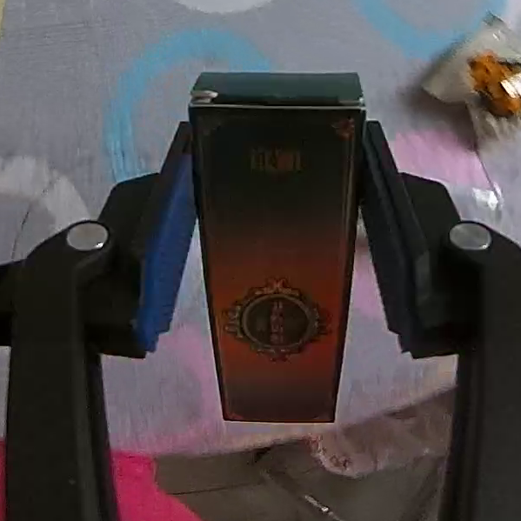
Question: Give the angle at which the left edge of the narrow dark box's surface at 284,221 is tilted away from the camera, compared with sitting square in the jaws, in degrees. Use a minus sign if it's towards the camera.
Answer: 4

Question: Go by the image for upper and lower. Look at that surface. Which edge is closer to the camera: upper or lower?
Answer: Upper

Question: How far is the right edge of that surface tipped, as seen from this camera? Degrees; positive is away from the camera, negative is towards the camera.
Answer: -3

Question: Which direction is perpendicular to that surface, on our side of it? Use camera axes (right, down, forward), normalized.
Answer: [-0.08, 0.56, -0.83]

